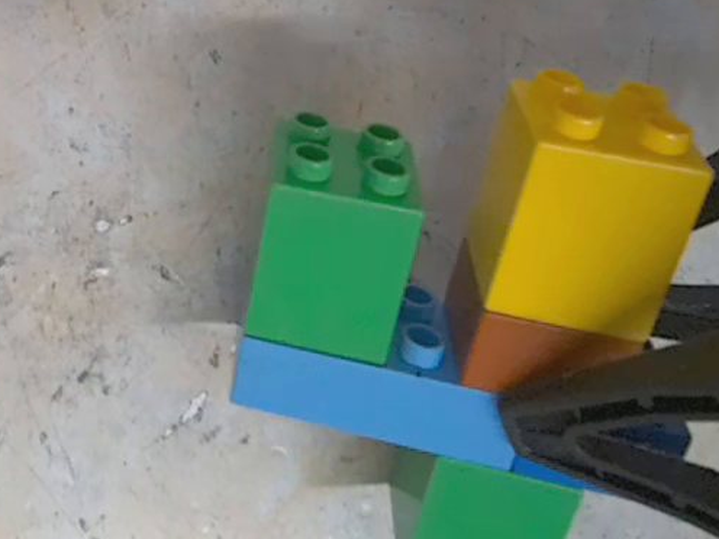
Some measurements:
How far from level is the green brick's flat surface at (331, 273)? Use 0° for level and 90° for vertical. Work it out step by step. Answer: Normal (right, down, forward): [0.11, 0.43, -0.90]
Up: [0.47, 0.17, -0.87]
Result: 25 degrees
